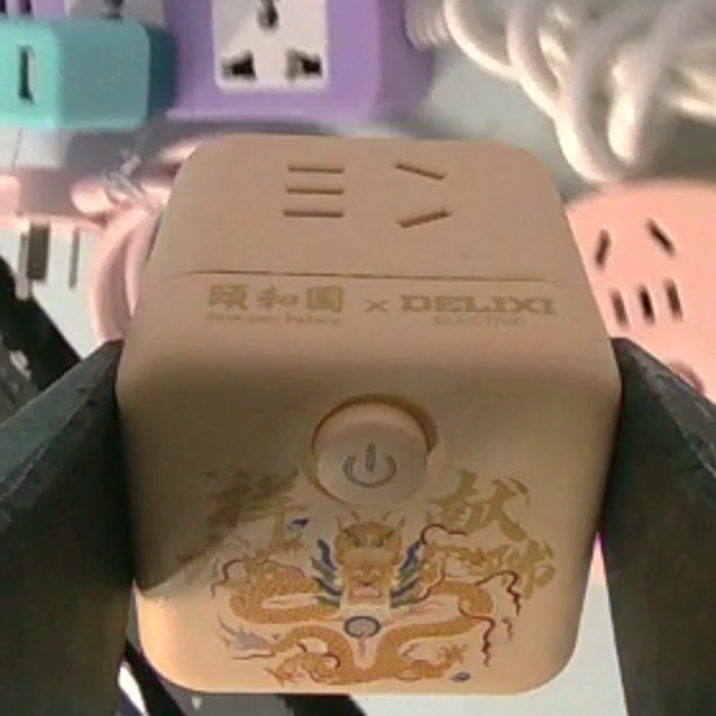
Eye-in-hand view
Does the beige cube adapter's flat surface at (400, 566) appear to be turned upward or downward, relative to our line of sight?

Down.

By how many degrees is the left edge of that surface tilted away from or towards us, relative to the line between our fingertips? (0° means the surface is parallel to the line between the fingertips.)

3 deg towards.

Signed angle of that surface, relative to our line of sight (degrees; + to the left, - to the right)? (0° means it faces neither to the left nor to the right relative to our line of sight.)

-4

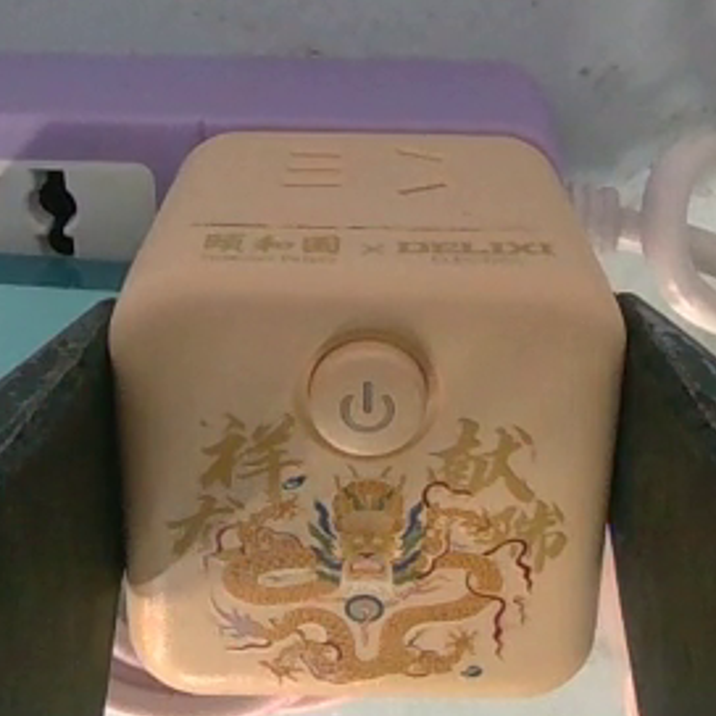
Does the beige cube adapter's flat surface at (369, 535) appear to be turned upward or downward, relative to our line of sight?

Down.

